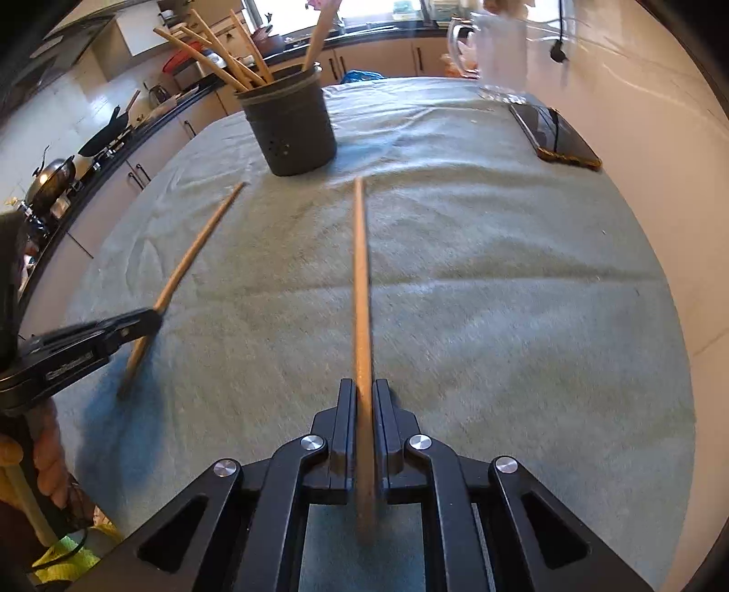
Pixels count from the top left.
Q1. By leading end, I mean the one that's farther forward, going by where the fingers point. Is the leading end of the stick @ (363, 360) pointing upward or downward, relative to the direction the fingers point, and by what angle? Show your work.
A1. Ends: upper (358, 177); lower (367, 540)
Axis, lower to upper (right, down, forward): (-0.03, -0.82, 0.57)
Fingers: (-0.02, -0.19, 0.98)
Result: 44° upward

